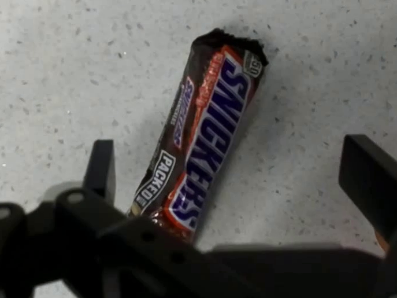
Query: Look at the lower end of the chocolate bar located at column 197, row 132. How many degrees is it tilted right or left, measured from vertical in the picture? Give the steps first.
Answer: Ends: lower column 163, row 232; upper column 231, row 33
Result: 19 deg left
